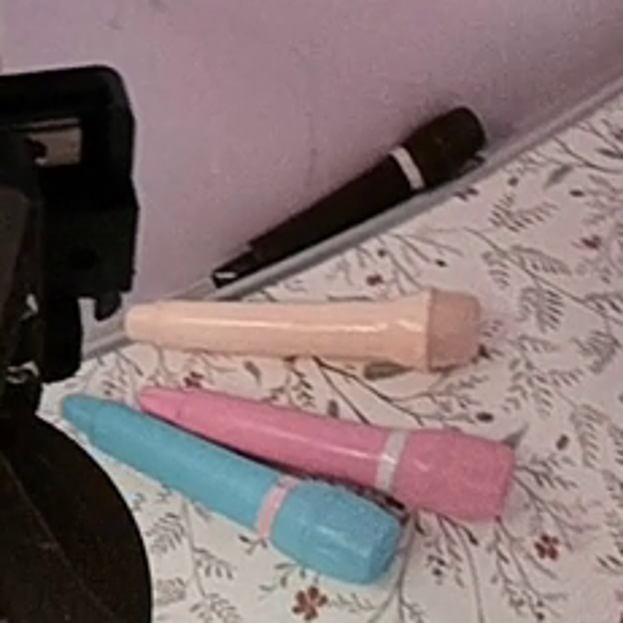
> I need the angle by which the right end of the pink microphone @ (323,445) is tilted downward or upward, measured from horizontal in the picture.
Down by 14°.
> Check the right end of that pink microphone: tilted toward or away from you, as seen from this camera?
Toward.
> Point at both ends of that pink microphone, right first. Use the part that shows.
(510,487) and (140,395)
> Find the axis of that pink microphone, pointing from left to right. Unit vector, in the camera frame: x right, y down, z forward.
x=0.90, y=0.18, z=-0.40
